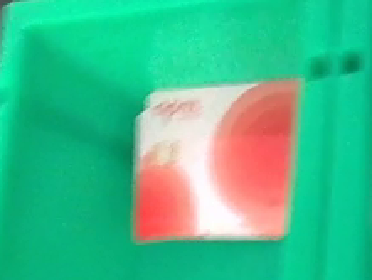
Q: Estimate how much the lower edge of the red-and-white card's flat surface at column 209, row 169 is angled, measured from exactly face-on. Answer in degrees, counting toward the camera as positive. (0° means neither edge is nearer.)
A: 15
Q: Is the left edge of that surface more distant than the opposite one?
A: yes
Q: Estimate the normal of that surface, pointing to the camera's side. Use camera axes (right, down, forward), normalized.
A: [-0.50, -0.26, -0.82]
